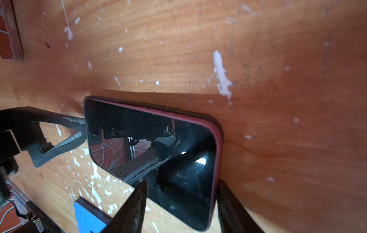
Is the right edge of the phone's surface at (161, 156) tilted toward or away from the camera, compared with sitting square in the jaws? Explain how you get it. Normal (right, down, forward): (-0.47, 0.17, -0.86)
Line between the fingertips: (1.00, 0.00, 0.02)
Result: Toward
